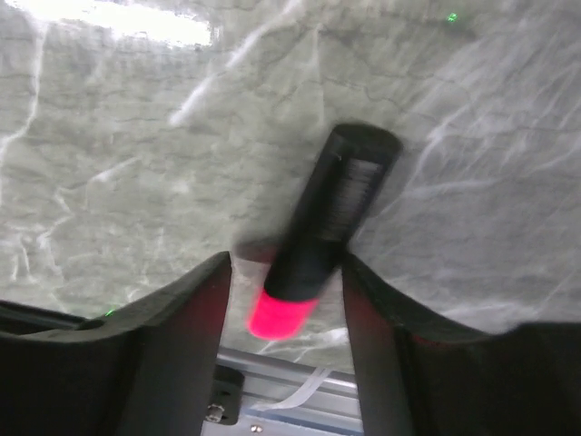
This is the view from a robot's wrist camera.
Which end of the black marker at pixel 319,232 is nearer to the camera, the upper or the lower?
Upper.
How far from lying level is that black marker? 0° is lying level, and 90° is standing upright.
2°.
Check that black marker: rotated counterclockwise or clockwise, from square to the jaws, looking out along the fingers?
Clockwise.
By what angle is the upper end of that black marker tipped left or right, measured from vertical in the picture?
26° right.
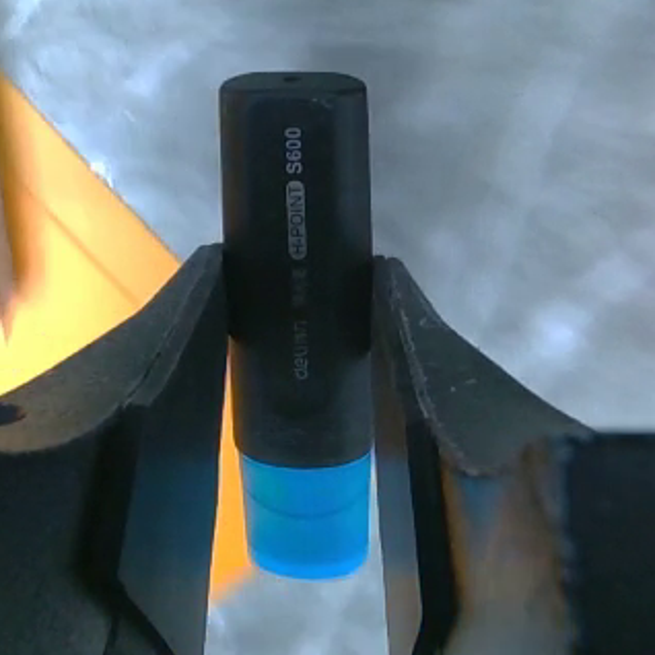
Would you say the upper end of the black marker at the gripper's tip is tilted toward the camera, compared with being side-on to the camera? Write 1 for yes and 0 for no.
1
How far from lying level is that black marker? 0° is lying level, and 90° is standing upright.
5°.
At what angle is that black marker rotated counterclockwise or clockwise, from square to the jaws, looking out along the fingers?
1° counterclockwise.
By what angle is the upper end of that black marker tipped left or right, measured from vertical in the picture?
1° left.
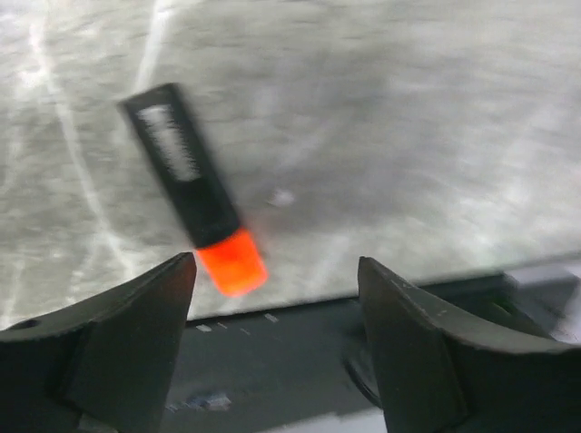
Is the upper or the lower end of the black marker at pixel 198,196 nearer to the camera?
Upper.
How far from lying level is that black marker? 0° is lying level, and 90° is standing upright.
2°.
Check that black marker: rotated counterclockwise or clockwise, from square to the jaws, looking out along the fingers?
Counterclockwise.
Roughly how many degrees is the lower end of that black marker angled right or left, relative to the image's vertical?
27° right.
